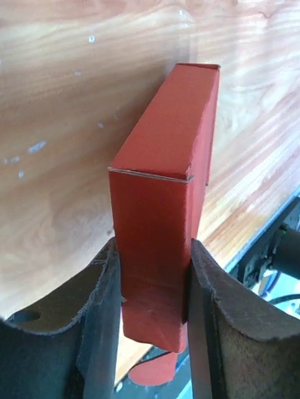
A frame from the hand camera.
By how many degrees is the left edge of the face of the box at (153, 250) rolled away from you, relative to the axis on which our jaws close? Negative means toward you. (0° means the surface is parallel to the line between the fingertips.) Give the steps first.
Normal (right, down, forward): [-0.24, 0.53, -0.81]
Line between the fingertips: [1.00, 0.01, -0.01]
Result: 13
